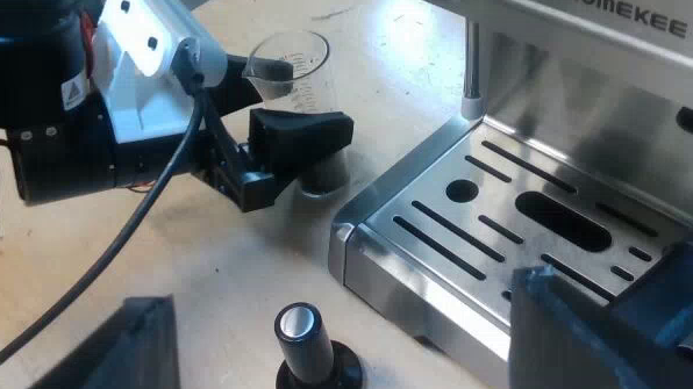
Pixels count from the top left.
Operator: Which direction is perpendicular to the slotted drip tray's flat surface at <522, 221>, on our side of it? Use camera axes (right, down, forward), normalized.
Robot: (-0.14, -0.66, -0.74)
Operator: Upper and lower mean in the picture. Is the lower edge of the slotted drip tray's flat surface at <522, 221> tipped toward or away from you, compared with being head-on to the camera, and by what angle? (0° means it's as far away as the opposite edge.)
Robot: Toward by 39°.
